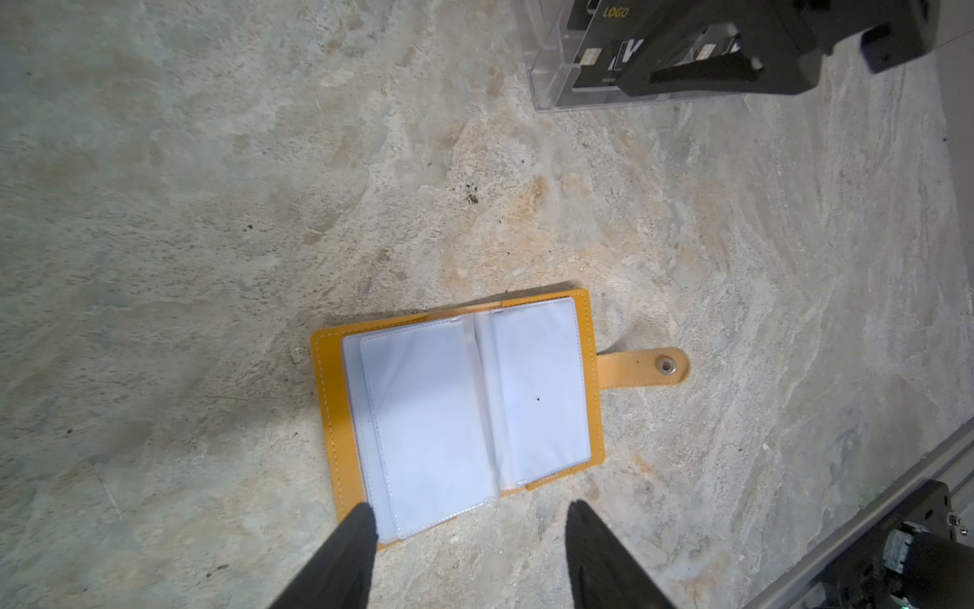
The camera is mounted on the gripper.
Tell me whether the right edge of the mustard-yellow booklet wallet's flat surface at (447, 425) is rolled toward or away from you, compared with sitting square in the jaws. away
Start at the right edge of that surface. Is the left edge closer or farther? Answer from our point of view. closer
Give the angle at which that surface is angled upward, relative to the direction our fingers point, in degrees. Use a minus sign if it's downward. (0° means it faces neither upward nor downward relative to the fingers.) 29
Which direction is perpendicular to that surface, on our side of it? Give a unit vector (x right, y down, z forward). (0.38, -0.07, -0.92)
